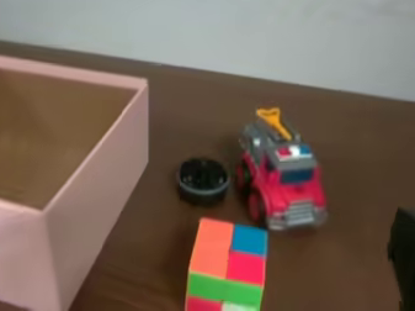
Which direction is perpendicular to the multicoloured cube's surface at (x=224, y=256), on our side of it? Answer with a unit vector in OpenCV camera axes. [0.06, -0.77, -0.64]
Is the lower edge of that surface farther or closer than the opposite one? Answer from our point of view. closer
